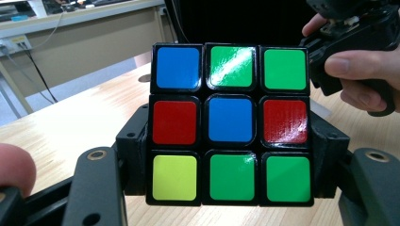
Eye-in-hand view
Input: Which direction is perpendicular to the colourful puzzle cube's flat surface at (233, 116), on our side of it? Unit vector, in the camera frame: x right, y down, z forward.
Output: [0.00, -0.12, -0.99]
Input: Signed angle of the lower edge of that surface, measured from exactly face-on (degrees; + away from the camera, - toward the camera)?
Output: -6
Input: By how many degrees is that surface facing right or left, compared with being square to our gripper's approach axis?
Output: 0 degrees
